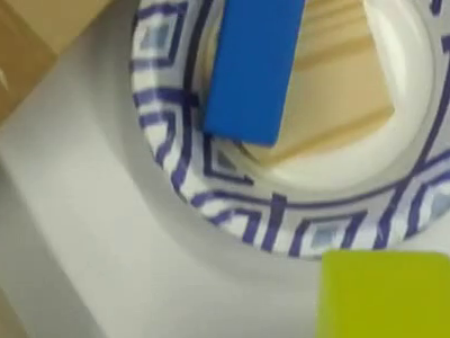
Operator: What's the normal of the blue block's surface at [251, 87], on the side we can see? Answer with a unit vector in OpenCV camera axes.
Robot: x=-0.17, y=-0.05, z=-0.98
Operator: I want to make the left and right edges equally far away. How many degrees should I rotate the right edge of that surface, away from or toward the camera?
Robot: Turn it away from the camera by 8 degrees.
